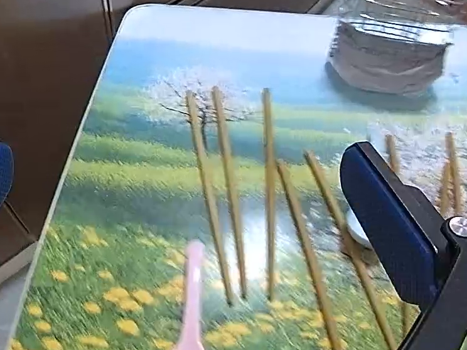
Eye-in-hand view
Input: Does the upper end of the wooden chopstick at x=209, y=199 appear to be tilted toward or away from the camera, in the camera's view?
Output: Away from the camera.
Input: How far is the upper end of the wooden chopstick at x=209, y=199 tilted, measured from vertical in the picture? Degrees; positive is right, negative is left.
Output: -11
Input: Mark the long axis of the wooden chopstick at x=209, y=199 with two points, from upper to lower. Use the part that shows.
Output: x=188, y=91 and x=231, y=305
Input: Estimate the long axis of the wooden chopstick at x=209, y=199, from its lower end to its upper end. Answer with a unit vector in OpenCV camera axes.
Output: (-0.21, -0.83, 0.52)
